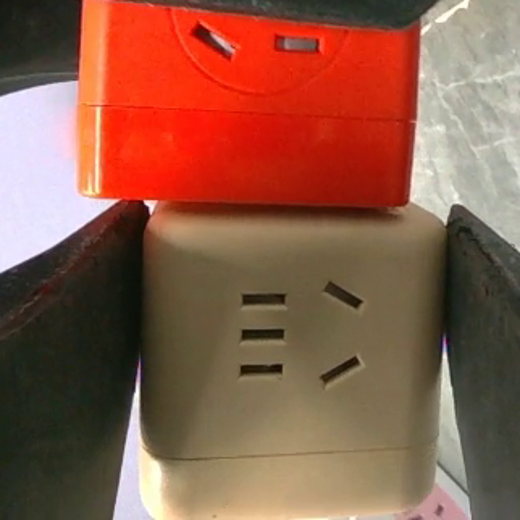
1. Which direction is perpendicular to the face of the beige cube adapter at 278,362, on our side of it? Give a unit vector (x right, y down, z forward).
[0.03, 0.18, -0.98]
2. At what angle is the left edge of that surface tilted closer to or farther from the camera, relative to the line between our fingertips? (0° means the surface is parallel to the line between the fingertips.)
8° closer to the camera.
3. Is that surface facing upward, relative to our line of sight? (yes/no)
No.
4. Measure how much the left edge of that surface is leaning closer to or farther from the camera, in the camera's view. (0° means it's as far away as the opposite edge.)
4° closer to the camera.
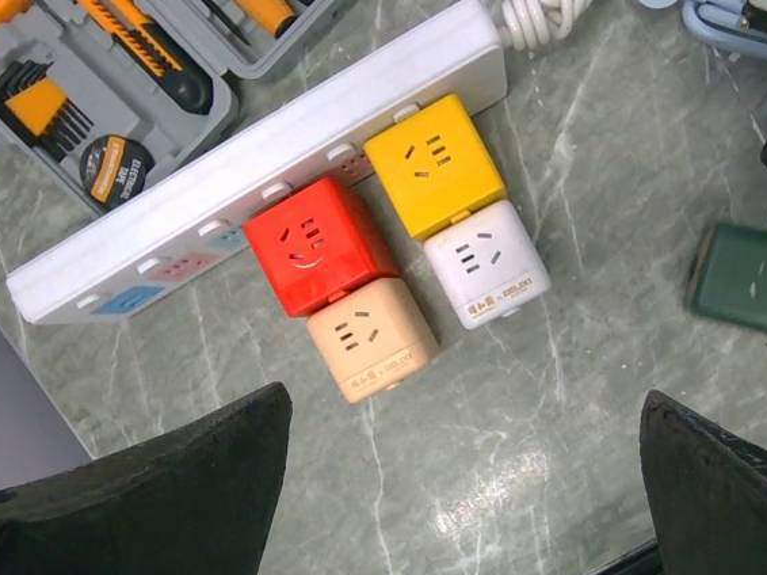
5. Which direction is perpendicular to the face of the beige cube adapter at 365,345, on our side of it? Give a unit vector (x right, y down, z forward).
[-0.20, 0.00, -0.98]
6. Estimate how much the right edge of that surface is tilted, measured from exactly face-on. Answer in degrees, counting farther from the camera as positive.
-13
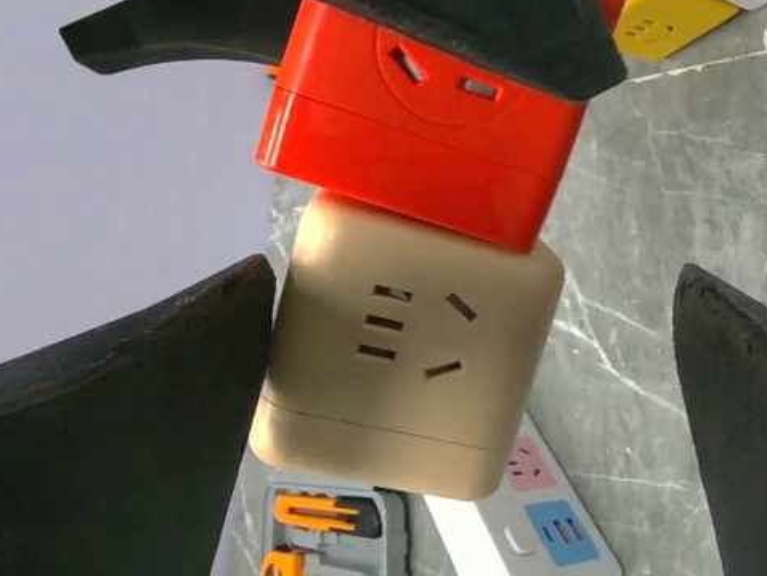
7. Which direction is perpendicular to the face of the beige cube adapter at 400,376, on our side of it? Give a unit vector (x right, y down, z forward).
[-0.04, 0.29, -0.96]
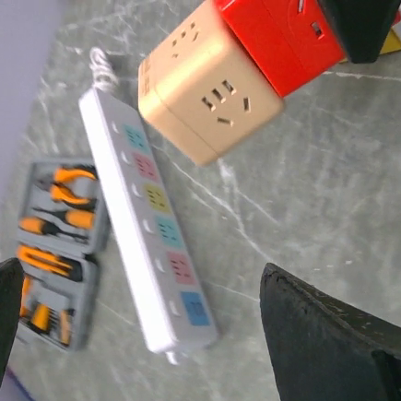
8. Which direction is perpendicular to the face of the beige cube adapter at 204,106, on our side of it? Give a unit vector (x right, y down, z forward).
[0.05, 0.66, -0.75]
